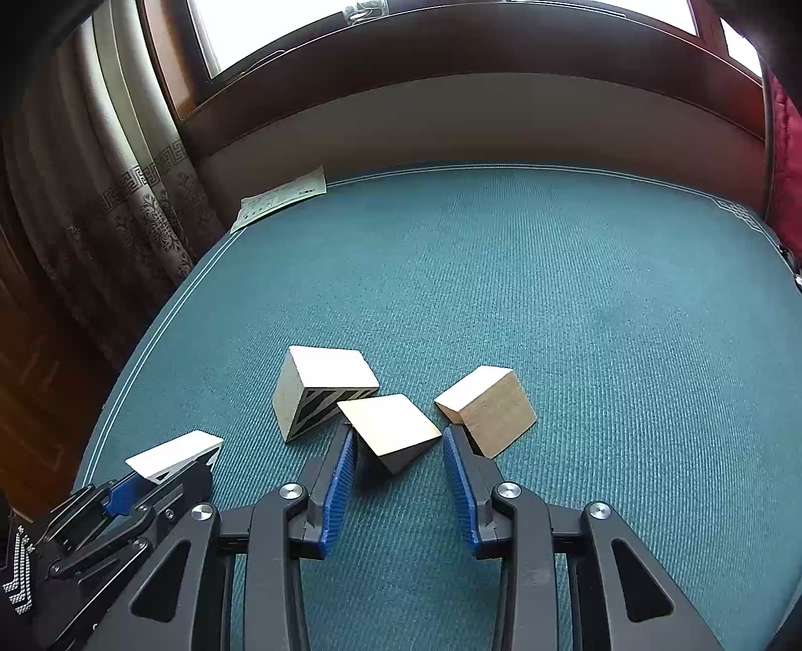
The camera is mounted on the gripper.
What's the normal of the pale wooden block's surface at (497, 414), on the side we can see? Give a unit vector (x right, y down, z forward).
(0.24, -0.10, -0.97)
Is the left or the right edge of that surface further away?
right
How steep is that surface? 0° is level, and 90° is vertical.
45°
